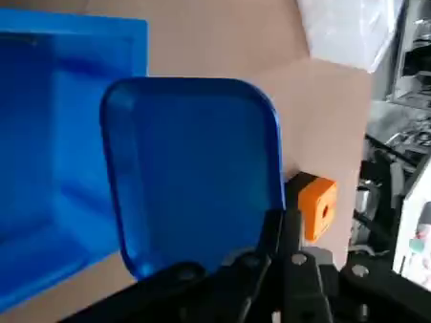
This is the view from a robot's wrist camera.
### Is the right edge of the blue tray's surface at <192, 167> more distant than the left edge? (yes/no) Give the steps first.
Normal (right, down, forward): (-0.32, 0.34, -0.88)
Result: No

